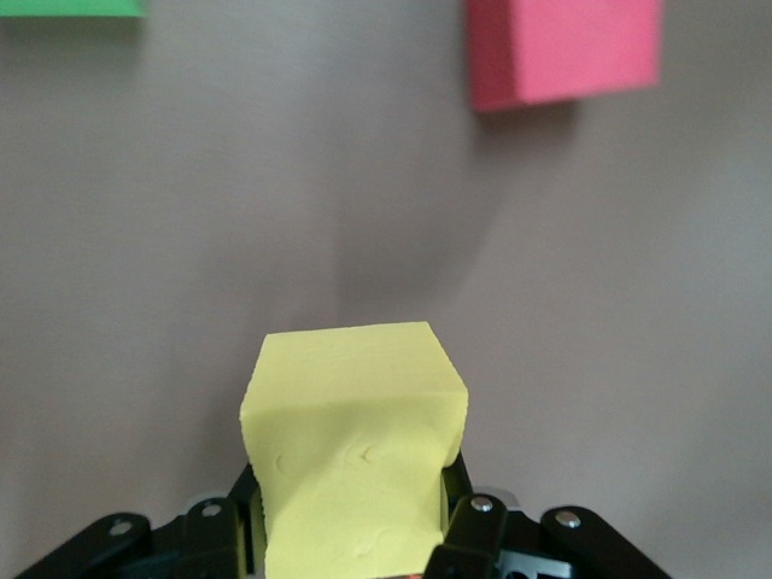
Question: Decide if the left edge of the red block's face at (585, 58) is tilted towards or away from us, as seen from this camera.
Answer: towards

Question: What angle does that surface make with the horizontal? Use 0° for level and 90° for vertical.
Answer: 2 degrees

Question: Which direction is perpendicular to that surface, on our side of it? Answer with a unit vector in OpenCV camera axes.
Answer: x=0.14, y=0.29, z=-0.95

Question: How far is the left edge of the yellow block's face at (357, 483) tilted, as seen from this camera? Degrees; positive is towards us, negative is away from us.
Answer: 5

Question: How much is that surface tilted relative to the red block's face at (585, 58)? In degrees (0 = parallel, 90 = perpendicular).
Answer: 7 degrees

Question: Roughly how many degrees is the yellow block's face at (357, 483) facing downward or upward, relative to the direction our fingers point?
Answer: down by 4 degrees

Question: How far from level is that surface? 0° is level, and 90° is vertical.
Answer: 7 degrees

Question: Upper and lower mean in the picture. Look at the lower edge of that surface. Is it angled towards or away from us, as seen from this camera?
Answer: away

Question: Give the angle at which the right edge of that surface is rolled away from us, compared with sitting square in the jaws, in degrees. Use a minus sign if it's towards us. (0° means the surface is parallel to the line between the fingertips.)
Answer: 7

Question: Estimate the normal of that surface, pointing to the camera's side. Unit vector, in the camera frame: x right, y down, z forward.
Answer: x=0.12, y=0.17, z=-0.98

